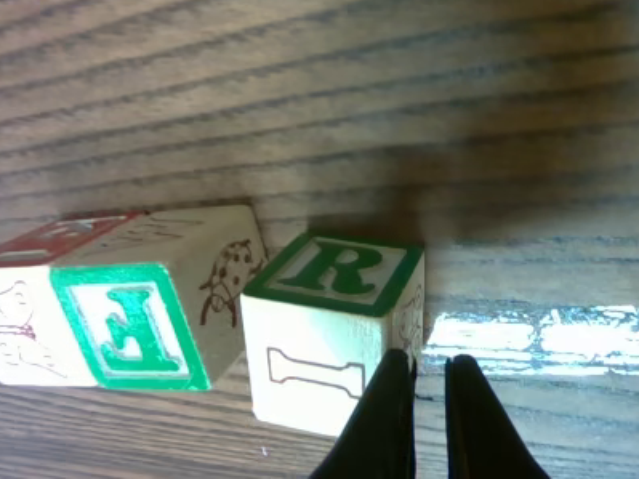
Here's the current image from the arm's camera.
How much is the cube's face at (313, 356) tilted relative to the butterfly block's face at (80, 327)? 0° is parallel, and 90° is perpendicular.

5 degrees.

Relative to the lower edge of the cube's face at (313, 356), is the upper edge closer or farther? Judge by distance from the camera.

Closer.

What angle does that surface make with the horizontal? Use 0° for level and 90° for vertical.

6 degrees.

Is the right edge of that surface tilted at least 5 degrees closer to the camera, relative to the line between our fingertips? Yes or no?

Yes.

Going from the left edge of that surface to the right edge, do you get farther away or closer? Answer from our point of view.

Closer.

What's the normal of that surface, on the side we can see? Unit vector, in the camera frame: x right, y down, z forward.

x=-0.47, y=0.34, z=-0.81

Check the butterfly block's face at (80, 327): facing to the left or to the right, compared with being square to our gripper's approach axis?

Left.

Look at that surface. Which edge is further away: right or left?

Left.

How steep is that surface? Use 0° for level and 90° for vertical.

0 degrees.

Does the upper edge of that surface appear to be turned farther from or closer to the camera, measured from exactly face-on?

Closer.

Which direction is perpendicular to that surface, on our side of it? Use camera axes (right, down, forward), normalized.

x=-0.42, y=0.42, z=-0.81

